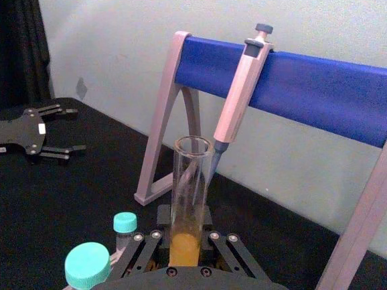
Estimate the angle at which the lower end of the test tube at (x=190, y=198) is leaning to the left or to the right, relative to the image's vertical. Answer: to the left by 7 degrees
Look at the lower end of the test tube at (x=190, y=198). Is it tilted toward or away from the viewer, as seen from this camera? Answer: away from the viewer
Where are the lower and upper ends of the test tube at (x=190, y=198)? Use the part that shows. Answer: (x=182, y=267) and (x=197, y=136)
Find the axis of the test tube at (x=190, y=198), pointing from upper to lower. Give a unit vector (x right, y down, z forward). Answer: [-0.10, 0.88, 0.47]
